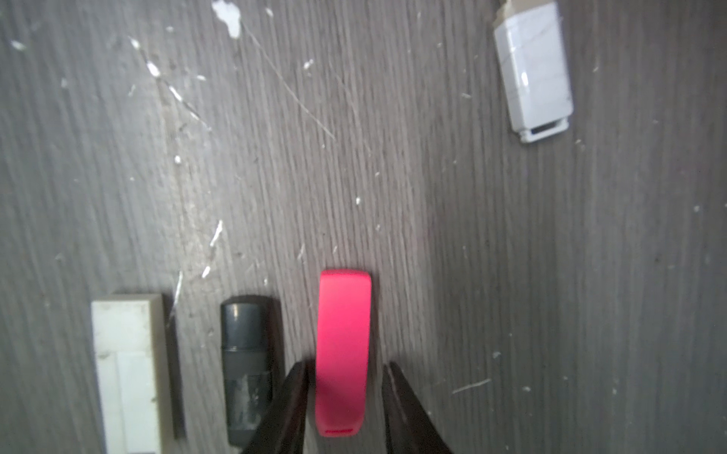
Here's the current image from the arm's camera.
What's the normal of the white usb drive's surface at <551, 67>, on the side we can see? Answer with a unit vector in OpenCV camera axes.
(-0.02, 0.19, -0.98)
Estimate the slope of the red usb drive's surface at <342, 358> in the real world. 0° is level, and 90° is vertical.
1 deg
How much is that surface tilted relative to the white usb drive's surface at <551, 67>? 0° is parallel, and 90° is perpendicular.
9 deg
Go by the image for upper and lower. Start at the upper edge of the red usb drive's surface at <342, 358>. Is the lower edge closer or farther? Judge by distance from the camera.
Farther
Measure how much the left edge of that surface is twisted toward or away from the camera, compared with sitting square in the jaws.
Toward by 4 deg
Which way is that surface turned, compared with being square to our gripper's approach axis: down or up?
Up
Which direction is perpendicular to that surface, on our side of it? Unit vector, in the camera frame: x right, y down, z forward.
(0.11, 0.11, -0.99)
